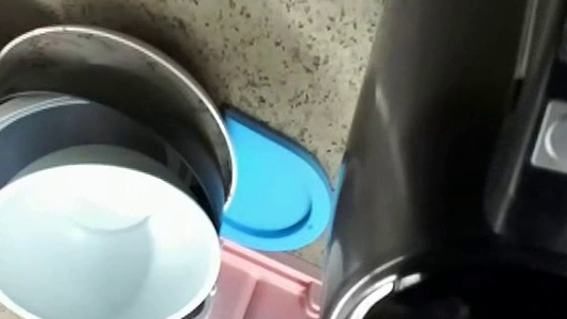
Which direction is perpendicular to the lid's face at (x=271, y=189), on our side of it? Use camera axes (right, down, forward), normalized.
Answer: [-0.23, 0.64, -0.73]
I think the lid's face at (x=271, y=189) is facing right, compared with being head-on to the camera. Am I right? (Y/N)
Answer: N
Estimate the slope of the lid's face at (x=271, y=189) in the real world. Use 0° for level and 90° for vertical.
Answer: 1°
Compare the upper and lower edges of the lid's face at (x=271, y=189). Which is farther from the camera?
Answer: Lower
